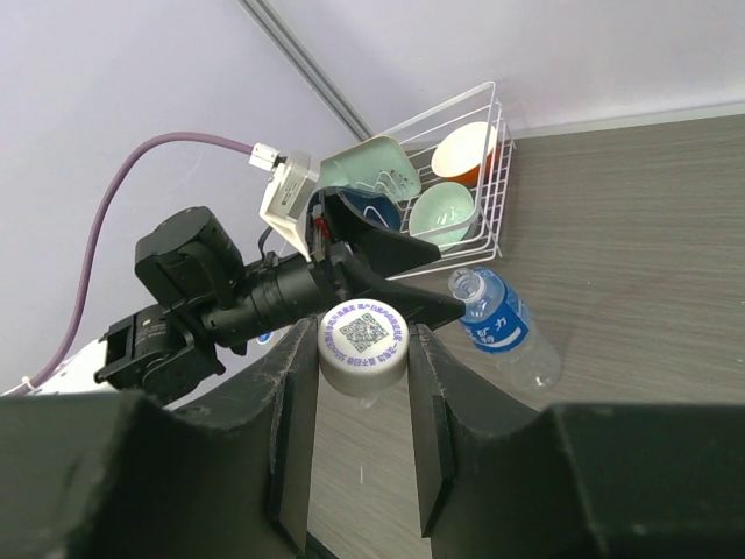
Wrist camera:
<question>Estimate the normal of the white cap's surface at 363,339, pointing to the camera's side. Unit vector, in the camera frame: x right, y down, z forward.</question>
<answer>x=0.03, y=-0.67, z=-0.75</answer>
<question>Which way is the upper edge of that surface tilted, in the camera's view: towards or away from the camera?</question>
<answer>Away from the camera</answer>
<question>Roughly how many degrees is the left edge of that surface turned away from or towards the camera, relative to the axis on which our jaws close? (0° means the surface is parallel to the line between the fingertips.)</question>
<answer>2° towards the camera</answer>
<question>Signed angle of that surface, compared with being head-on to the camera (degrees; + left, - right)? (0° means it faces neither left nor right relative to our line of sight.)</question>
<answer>-1</answer>
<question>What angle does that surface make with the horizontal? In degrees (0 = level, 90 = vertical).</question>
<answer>37°</answer>
